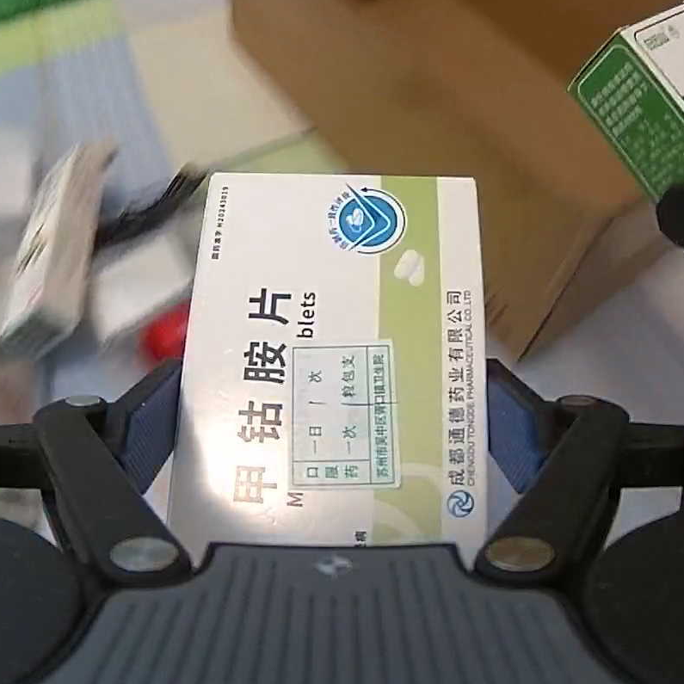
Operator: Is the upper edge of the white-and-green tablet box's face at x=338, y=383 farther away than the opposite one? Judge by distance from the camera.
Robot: Yes.
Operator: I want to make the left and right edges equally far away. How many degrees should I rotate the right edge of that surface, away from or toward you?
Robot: Turn it away from me by 2 deg.
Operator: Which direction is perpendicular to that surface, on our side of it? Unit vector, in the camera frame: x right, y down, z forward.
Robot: x=-0.02, y=-0.29, z=-0.96
